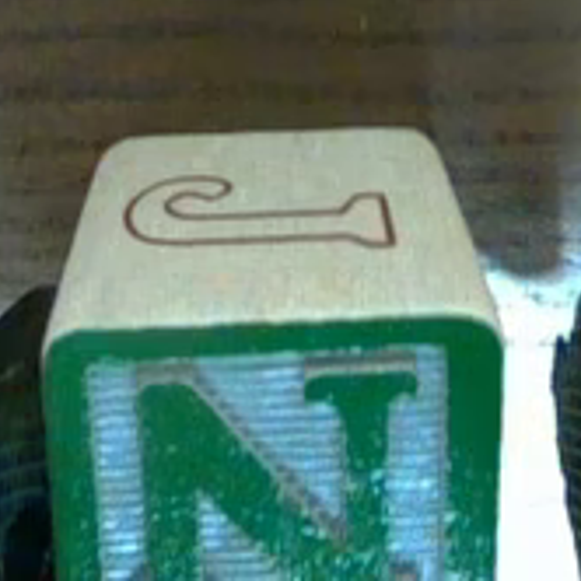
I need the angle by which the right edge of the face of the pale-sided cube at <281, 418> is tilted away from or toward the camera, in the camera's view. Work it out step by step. Normal (right, down, forward): x=0.03, y=0.44, z=-0.90
Result: Away by 2°
